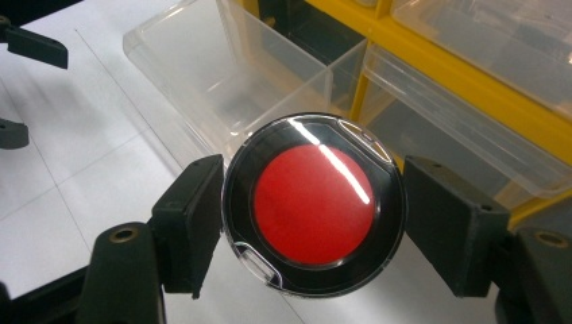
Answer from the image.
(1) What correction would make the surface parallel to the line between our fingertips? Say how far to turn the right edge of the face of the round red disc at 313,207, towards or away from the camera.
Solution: turn it away from the camera by 2°
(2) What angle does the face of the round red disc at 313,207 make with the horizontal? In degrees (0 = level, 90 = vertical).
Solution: 17°
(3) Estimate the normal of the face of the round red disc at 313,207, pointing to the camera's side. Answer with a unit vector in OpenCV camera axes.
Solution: [-0.02, -0.20, -0.98]
